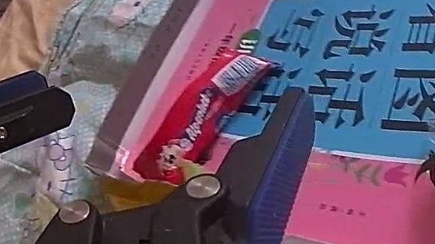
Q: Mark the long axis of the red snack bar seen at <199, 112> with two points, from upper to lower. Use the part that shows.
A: <255, 44> and <146, 180>
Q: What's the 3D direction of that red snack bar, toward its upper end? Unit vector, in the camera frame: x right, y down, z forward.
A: (0.62, -0.77, 0.12)
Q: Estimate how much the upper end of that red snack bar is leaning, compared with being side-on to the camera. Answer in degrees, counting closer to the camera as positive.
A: -7
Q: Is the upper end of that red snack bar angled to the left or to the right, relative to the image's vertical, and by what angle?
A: right by 39°
